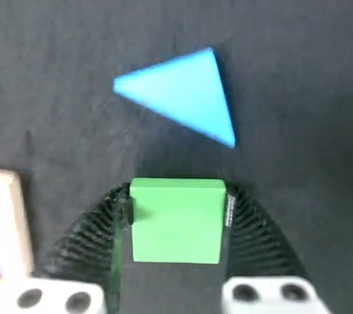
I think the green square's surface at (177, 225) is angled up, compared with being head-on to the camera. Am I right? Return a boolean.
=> false
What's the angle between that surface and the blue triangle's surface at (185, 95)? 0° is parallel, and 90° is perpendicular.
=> 3 deg
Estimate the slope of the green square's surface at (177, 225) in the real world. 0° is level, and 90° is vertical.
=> 1 deg
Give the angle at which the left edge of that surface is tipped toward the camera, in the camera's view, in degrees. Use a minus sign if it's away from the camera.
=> -3
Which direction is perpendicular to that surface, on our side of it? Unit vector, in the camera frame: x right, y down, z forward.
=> x=-0.04, y=0.46, z=-0.89
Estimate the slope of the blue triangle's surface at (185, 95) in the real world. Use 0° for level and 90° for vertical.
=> 2 deg
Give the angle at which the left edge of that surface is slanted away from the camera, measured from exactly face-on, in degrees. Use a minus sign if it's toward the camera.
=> -2
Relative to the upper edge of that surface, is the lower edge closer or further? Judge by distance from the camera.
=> further
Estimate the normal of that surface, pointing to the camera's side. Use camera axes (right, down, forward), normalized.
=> x=0.01, y=0.47, z=-0.88
